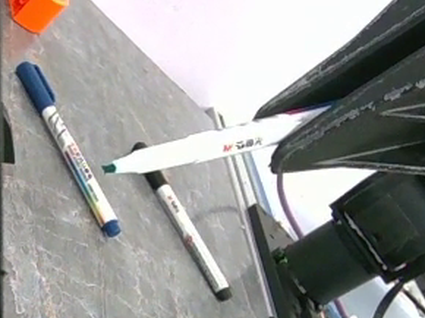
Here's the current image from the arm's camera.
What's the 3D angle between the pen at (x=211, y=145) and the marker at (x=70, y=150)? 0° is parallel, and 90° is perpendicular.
83 degrees
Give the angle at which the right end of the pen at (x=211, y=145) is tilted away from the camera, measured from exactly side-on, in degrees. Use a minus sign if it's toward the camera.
25
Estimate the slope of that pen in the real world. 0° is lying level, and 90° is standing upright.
45 degrees
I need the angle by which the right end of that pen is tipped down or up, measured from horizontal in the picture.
up by 14 degrees
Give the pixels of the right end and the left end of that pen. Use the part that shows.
(x=330, y=114) and (x=104, y=172)
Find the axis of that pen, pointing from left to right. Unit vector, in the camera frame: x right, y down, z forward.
x=0.89, y=-0.21, z=0.41
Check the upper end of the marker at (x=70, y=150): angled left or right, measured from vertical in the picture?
left
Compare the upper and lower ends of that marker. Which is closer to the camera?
lower
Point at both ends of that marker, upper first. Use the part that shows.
(x=23, y=61) and (x=115, y=236)
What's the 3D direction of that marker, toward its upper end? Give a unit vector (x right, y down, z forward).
x=-0.49, y=-0.79, z=0.37
